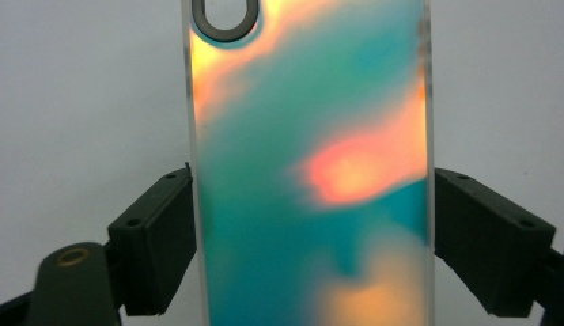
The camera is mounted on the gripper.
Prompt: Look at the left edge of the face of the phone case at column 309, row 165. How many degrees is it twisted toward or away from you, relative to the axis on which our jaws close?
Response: 0°

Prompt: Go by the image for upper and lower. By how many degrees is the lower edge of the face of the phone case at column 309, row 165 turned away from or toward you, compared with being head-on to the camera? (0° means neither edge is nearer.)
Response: 3° away

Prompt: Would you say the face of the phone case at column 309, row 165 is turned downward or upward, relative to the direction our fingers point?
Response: up

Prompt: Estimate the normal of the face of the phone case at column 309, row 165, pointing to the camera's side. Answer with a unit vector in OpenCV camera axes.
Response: x=-0.02, y=0.05, z=-1.00

